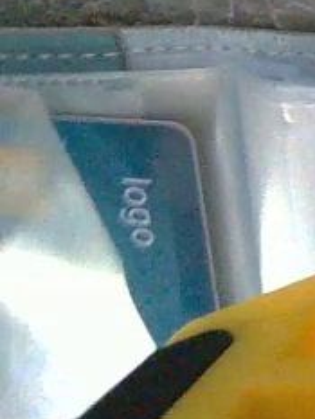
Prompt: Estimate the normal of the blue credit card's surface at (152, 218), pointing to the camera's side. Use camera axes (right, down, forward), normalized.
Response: [-0.52, 0.41, -0.75]

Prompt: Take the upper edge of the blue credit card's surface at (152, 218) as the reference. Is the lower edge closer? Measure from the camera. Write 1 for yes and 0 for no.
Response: 0

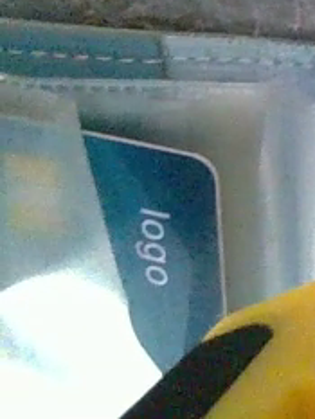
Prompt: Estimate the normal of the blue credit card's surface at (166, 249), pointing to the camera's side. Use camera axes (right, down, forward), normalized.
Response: [-0.43, 0.42, -0.80]

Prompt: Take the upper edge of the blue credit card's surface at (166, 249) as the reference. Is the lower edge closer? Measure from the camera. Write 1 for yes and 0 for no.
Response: 0

